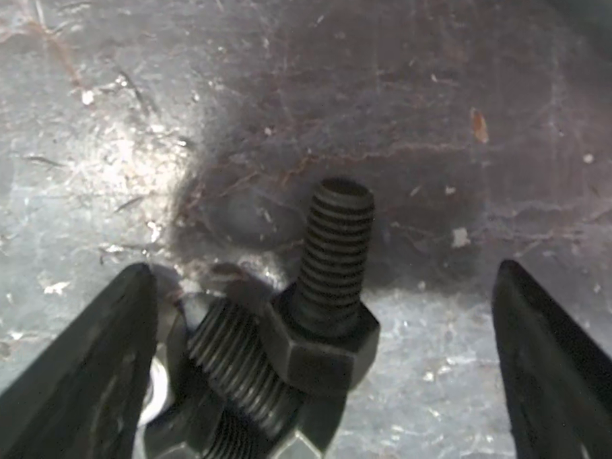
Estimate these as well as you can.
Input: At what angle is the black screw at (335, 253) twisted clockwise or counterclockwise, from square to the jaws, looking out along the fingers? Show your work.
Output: Ends: upper (349, 179); lower (319, 336)
Axis, lower to upper (right, down, forward): (0.18, -0.89, -0.42)
Fingers: (0.02, -0.75, 0.66)
Result: CW by 12 degrees
